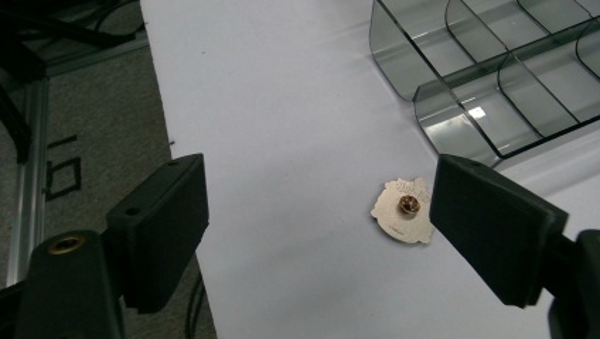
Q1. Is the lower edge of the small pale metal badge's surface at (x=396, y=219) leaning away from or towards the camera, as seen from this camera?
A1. towards the camera

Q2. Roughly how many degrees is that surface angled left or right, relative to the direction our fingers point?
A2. 2° left

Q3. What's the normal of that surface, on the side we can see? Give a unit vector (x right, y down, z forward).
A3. [-0.02, -0.43, -0.90]

